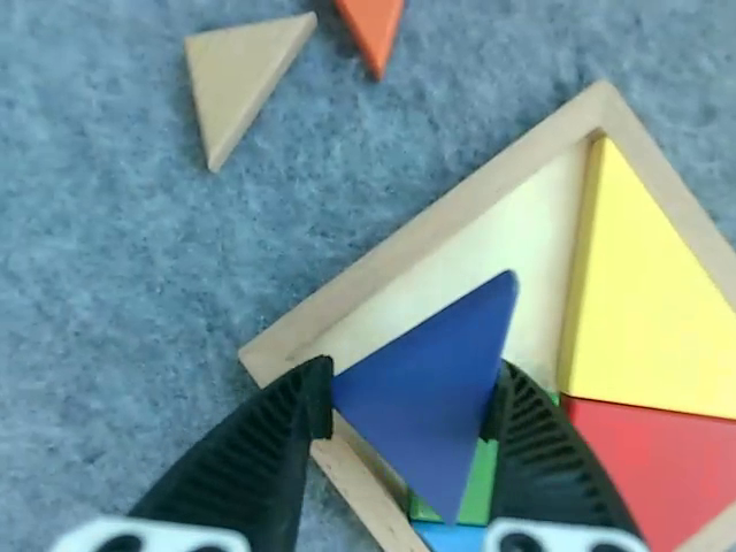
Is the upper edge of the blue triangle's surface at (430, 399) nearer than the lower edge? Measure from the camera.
Yes.
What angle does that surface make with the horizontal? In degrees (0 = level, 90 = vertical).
20°.
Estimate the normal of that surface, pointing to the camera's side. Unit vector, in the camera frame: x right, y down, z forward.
x=-0.11, y=0.30, z=-0.95
